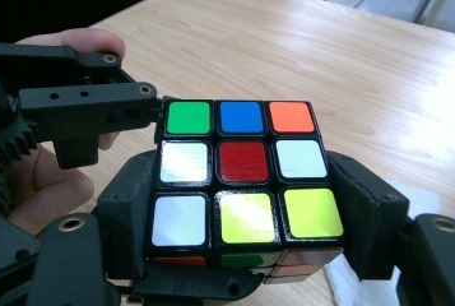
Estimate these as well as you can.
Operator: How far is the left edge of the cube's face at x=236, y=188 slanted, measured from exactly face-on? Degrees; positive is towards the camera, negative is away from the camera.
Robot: 5
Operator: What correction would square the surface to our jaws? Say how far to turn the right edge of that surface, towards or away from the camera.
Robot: 0 deg
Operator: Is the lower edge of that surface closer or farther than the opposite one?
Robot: Closer
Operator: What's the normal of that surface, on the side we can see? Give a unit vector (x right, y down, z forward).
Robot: x=0.05, y=-0.59, z=-0.81
